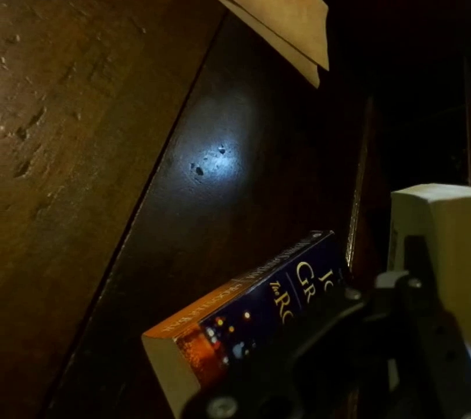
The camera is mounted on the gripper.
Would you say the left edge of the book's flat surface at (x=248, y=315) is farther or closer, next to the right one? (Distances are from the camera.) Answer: closer
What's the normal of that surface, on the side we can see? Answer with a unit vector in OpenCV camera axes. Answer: (0.65, -0.31, -0.69)
